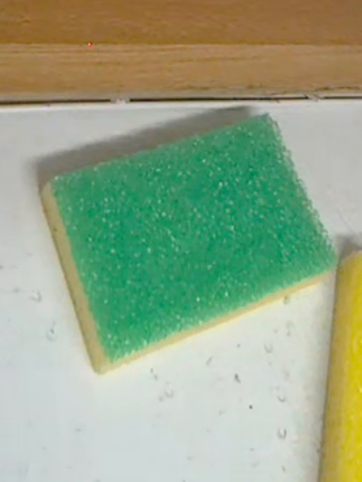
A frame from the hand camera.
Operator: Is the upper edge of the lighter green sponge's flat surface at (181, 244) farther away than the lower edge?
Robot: Yes.
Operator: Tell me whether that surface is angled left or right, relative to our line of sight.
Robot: Right.
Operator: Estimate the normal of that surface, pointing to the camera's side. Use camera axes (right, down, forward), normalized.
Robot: x=0.40, y=-0.29, z=-0.87
